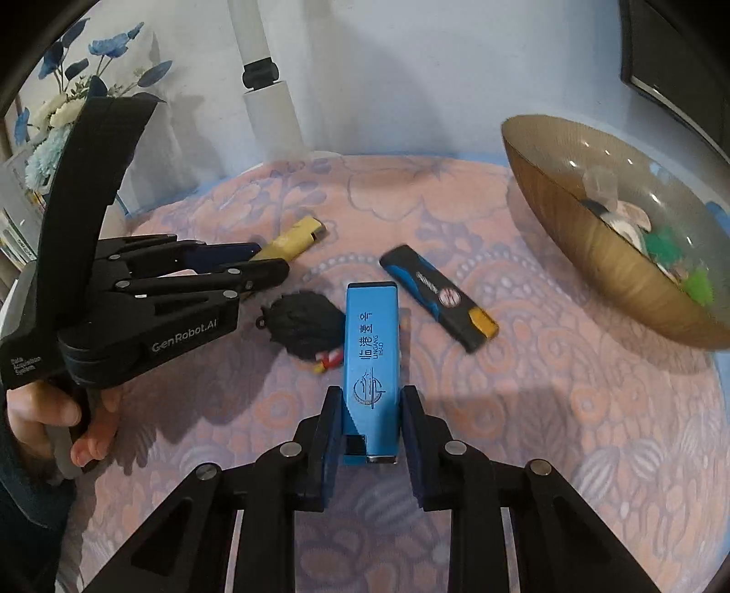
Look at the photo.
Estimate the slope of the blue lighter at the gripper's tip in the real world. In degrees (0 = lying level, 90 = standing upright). 11 degrees
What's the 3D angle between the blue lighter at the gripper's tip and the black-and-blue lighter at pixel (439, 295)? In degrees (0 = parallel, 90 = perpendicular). 35 degrees
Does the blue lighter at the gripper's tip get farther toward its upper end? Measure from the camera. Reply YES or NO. YES
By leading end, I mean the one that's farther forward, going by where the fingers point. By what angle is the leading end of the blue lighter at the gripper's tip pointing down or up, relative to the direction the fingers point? 53 degrees up
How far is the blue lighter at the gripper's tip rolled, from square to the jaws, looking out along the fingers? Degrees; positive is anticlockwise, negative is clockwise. 1
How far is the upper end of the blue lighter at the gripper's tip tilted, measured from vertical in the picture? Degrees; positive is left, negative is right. 1
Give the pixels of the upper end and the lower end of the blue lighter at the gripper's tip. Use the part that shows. (370, 282) and (373, 464)
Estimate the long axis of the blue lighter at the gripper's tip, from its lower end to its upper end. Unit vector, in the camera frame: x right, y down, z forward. [-0.01, -0.89, 0.46]
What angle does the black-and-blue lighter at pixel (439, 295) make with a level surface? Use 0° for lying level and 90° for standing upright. 0 degrees
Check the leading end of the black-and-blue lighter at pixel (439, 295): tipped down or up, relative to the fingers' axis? up
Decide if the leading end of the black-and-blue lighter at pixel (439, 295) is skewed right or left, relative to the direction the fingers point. left
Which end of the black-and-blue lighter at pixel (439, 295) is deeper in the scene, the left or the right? left
